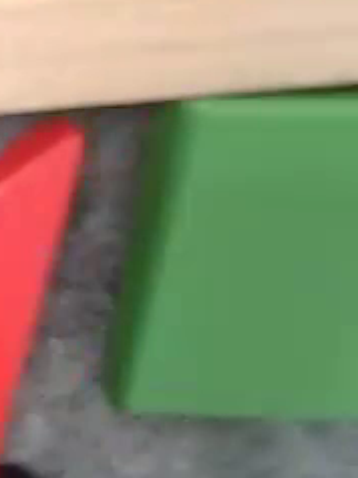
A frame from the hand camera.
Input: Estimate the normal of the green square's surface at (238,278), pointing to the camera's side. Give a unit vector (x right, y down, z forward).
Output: (0.37, 0.41, -0.83)
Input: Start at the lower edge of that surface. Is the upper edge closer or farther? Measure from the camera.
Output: Closer.
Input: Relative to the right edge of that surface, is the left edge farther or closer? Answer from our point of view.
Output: Closer.
